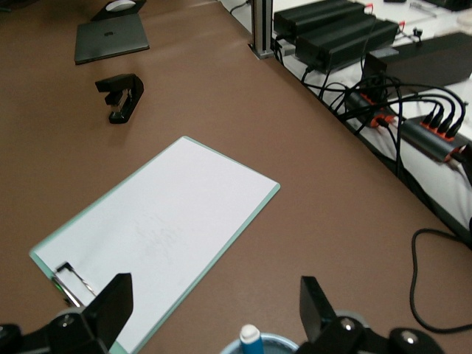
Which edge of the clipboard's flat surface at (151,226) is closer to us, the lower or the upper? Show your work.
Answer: Normal (right, down, forward): (-0.07, -0.68, -0.73)
Result: Lower
